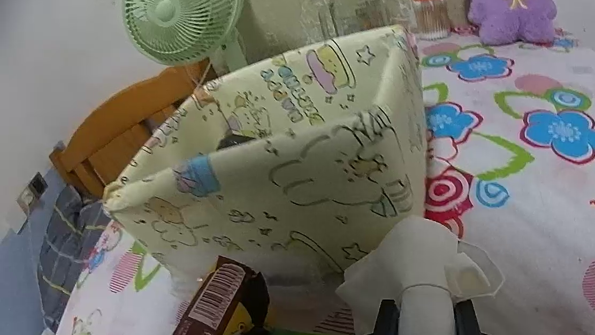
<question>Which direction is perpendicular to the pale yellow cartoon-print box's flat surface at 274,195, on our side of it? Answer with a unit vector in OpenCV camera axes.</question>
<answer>(-0.24, 0.63, -0.74)</answer>
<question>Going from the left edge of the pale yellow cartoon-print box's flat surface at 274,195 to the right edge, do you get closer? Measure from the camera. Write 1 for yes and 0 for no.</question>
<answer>1</answer>
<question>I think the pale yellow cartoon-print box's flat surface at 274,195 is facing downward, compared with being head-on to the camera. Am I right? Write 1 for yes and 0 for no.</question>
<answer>1</answer>
